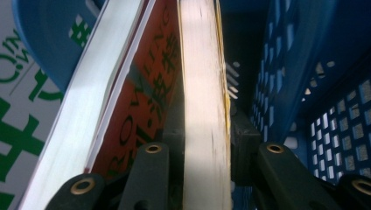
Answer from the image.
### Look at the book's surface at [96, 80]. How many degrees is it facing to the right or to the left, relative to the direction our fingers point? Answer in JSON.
{"direction": "left", "degrees": 13}

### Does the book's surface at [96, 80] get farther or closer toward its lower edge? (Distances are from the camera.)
Closer

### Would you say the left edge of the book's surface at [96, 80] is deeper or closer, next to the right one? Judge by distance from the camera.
Deeper

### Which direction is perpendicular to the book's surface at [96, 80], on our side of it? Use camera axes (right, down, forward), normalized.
(-0.16, -0.39, -0.91)

